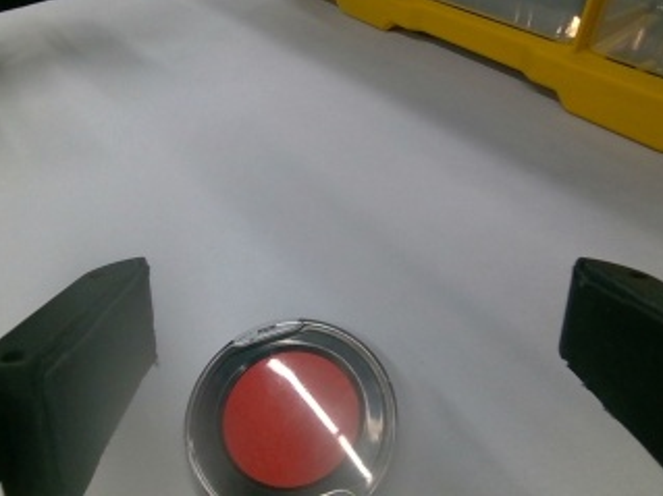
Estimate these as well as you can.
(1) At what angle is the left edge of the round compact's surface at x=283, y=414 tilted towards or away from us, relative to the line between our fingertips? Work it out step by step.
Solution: Normal (right, down, forward): x=-0.07, y=-0.65, z=-0.76
Line between the fingertips: x=1.00, y=0.01, z=0.04
Result: away by 6°
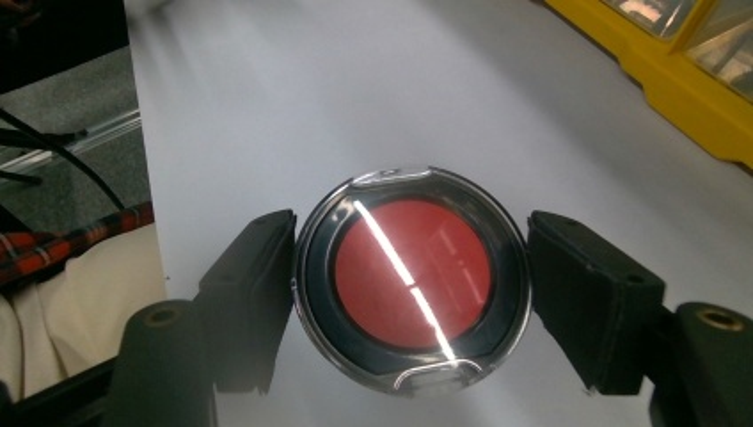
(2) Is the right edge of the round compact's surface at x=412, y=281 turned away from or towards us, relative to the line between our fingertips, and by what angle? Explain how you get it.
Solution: Normal (right, down, forward): x=-0.01, y=-0.21, z=-0.98
Line between the fingertips: x=1.00, y=0.01, z=0.01
Result: towards by 1°
